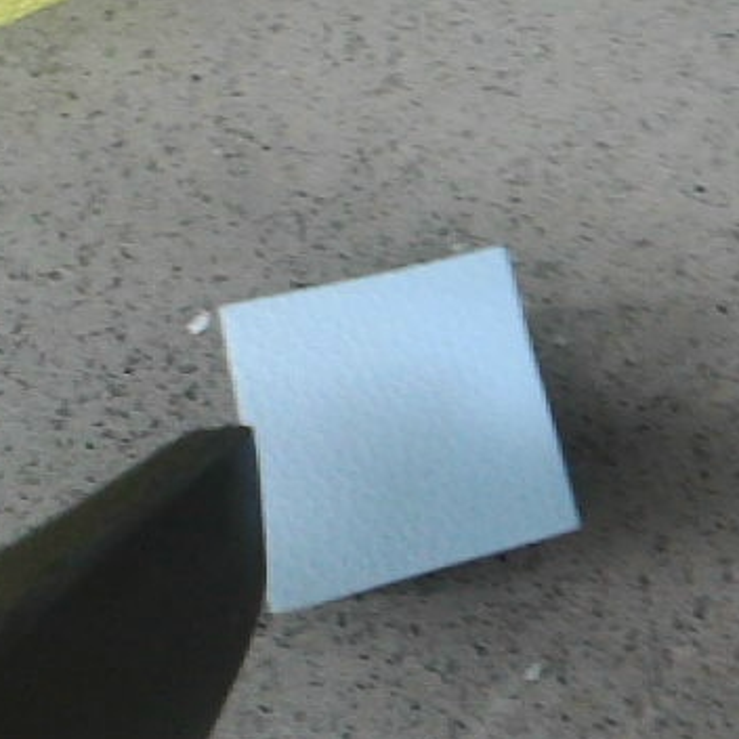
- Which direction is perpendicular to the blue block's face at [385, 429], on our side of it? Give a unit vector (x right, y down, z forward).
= (-0.06, -0.21, -0.98)
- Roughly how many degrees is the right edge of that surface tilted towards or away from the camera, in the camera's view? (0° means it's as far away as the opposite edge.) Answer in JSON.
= {"direction": "towards", "degrees": 3}
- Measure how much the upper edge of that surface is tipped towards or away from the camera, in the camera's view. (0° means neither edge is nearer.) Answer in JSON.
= {"direction": "away", "degrees": 9}
